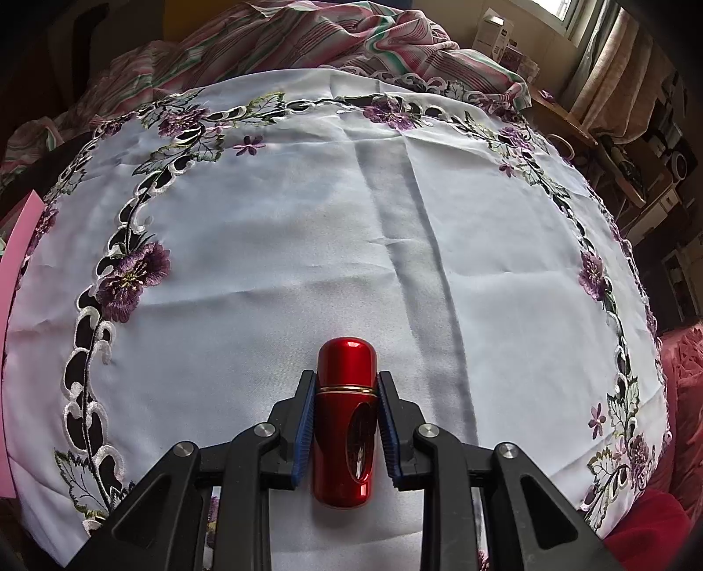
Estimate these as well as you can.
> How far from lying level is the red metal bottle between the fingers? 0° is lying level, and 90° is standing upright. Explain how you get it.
Ends: lower 338,508; upper 349,337
Axis, upper to lower (right, down, forward): x=-0.05, y=0.91, z=-0.42
Up: x=0.14, y=-0.46, z=-0.88
Result: 3 deg.
